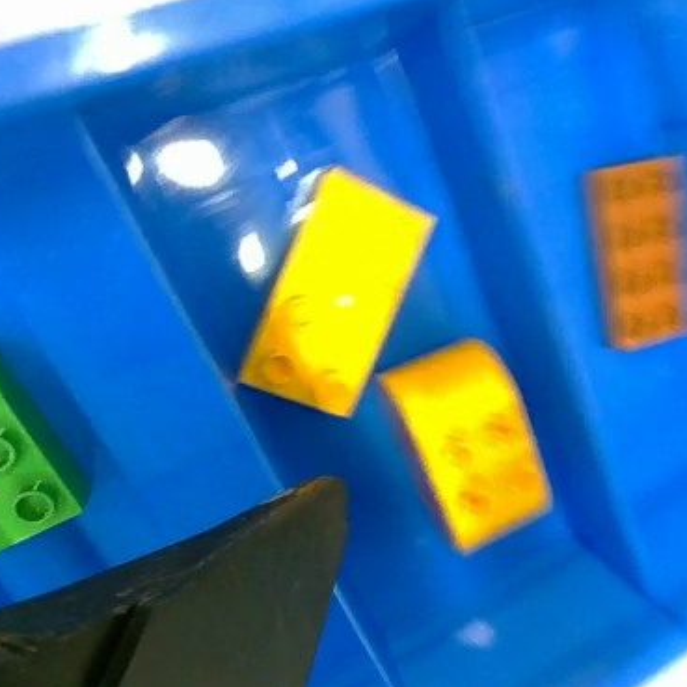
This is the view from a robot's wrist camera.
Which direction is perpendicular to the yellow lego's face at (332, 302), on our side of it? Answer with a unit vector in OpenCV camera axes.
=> (0.21, 0.14, -0.97)
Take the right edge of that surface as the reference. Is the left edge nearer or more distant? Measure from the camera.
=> nearer
